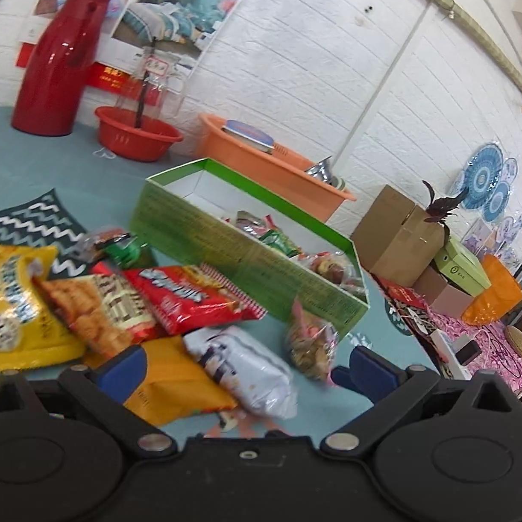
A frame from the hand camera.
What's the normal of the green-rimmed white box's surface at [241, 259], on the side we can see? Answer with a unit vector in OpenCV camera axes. [-0.19, 0.42, -0.89]
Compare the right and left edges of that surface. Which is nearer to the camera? right
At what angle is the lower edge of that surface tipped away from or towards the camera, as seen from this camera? 25° away
